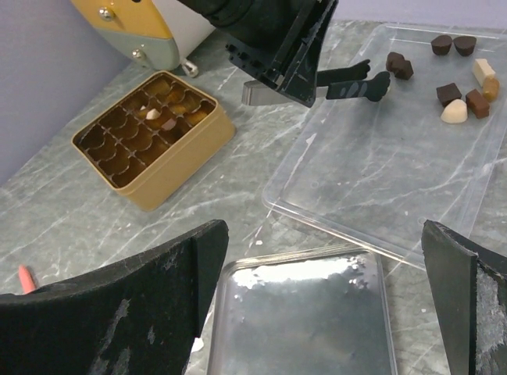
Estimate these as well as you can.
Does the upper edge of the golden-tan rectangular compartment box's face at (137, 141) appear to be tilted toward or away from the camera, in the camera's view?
away

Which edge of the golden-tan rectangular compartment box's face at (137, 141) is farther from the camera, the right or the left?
left

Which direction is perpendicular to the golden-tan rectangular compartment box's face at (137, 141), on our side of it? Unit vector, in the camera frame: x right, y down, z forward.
x=-0.36, y=-0.52, z=-0.77

